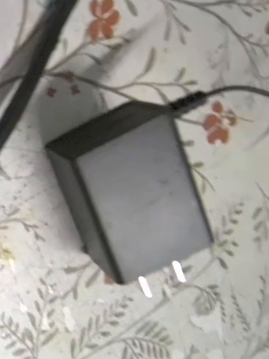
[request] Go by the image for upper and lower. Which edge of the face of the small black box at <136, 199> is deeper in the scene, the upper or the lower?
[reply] The lower edge
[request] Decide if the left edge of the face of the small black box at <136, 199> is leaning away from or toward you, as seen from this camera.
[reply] Toward me
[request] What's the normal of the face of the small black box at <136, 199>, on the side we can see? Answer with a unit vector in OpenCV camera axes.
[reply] x=0.52, y=0.20, z=-0.83
